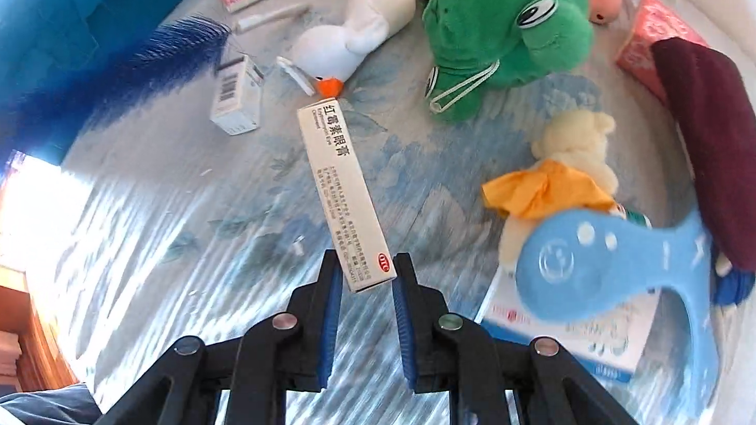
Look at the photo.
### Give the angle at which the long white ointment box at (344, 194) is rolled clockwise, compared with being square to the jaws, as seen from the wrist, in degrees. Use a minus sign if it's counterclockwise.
-22

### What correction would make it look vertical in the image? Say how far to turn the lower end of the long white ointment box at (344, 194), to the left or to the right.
Turn it 18 deg left

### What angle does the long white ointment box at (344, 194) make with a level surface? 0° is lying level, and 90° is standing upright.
7 deg

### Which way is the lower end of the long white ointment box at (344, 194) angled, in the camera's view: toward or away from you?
Toward

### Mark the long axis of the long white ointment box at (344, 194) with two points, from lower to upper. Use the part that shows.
(375, 286) and (314, 101)

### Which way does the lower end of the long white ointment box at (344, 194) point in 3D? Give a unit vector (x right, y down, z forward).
x=0.33, y=0.93, z=-0.18

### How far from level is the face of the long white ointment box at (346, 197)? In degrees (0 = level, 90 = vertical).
10 deg

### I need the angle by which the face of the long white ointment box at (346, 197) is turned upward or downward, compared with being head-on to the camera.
14 deg up

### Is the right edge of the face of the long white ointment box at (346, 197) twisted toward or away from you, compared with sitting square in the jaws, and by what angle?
1 deg toward

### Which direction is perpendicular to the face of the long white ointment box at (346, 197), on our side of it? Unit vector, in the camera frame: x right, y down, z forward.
x=0.02, y=-0.19, z=-0.98

